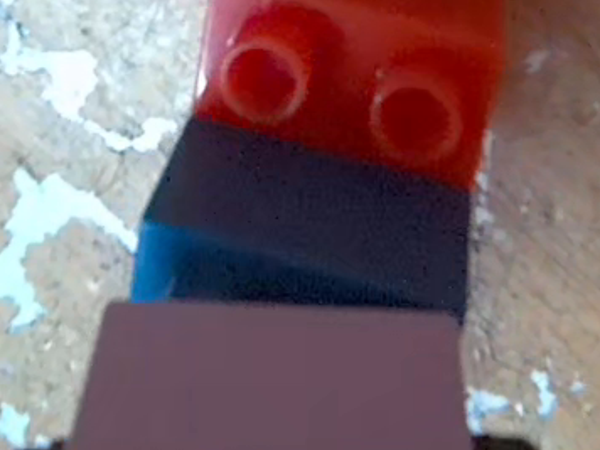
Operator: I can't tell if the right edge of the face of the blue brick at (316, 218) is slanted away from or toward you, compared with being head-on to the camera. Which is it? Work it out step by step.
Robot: Normal (right, down, forward): (0.18, -0.71, -0.68)
Result: Away.
